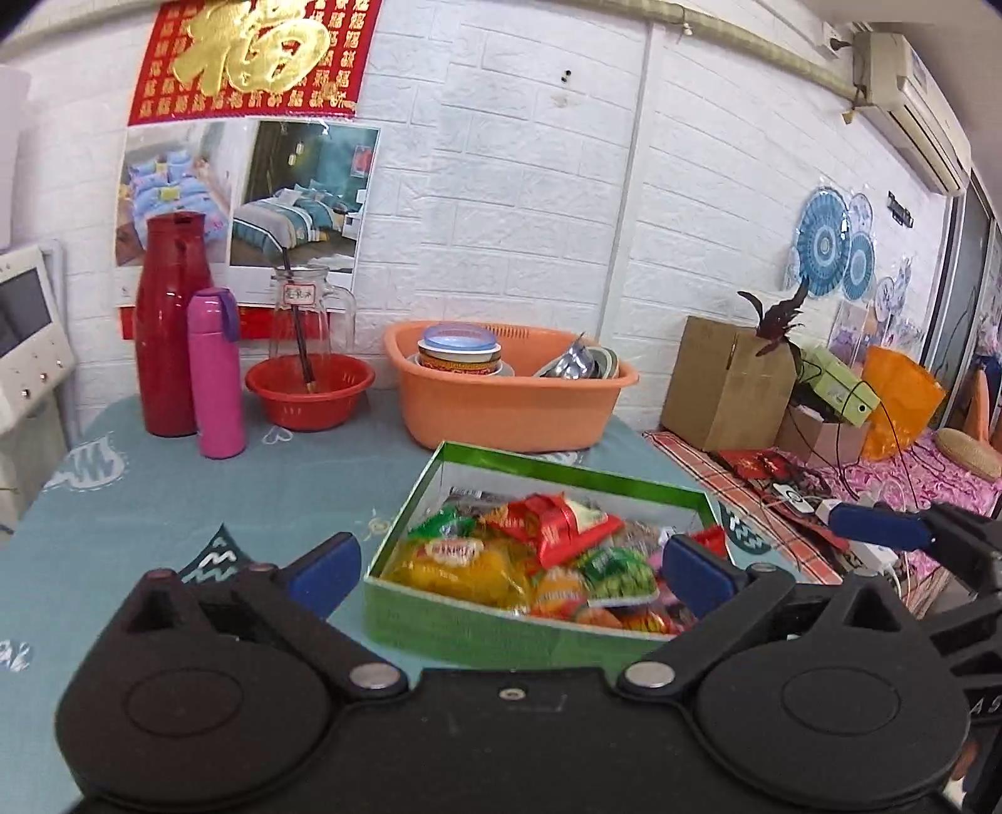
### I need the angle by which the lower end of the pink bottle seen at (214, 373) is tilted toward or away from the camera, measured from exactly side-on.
Away by 21°.

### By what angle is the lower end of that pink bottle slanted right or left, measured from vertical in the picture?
Right by 4°.

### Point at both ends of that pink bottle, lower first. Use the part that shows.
(224, 458) and (212, 287)

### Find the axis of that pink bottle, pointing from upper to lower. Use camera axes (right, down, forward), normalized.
x=-0.17, y=0.90, z=0.40

